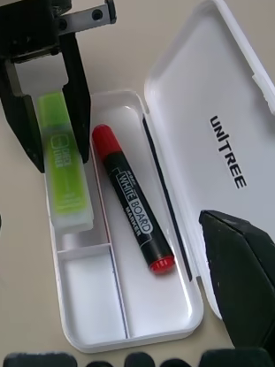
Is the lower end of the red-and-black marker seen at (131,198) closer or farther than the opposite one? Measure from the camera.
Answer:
closer
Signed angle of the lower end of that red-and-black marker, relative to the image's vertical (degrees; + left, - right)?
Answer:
-25
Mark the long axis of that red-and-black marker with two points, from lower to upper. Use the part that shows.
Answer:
(166,272) and (97,126)
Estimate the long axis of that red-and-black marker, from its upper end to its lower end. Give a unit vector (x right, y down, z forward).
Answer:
[0.39, 0.80, -0.46]
